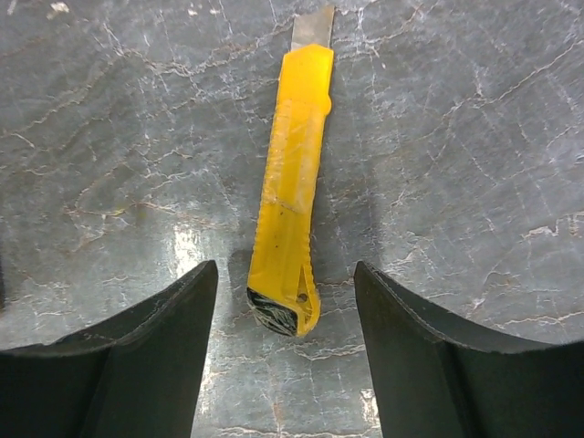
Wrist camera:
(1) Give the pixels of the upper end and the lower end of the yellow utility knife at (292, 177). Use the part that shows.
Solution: (313, 4) and (273, 333)
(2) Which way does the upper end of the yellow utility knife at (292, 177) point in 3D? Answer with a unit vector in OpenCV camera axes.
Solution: (0.12, -0.99, 0.05)
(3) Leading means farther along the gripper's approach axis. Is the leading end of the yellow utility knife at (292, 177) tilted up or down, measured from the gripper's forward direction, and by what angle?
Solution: Up by 38°
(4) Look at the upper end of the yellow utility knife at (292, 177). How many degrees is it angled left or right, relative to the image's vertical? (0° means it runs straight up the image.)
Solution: Right by 7°
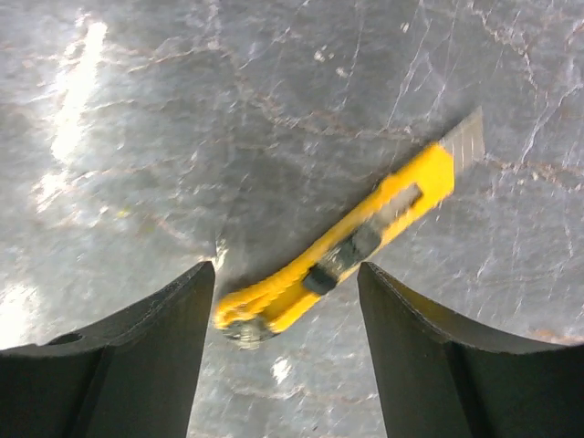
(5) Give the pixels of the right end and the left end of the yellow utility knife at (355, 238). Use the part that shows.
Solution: (492, 122) and (229, 344)
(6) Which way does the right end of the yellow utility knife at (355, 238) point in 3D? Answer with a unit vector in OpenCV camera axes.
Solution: (0.75, -0.65, -0.08)
